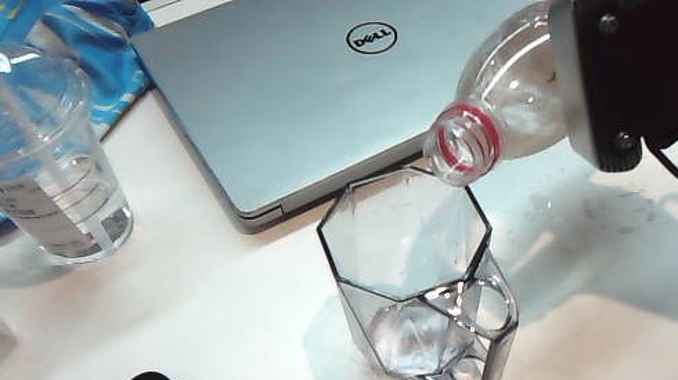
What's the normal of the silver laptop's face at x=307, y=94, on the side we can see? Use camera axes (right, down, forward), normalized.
x=-0.13, y=-0.69, z=-0.71
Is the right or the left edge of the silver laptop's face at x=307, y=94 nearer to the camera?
Right.
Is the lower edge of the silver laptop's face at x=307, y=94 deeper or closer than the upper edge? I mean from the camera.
Closer.
